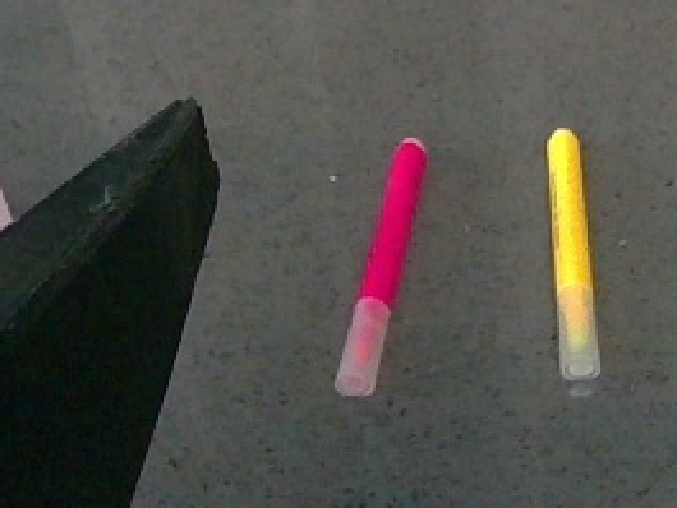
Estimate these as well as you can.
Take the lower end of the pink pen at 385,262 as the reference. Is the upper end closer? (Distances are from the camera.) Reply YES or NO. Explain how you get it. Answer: Ends: upper 416,139; lower 351,396
Axis, lower to upper (right, down, forward): [0.22, -0.76, 0.61]
Result: NO
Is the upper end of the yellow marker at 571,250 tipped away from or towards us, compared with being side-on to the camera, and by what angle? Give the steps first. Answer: Ends: upper 562,128; lower 581,379
Axis, lower to upper (right, down, forward): [0.11, -0.77, 0.63]
Result: 40° away from us
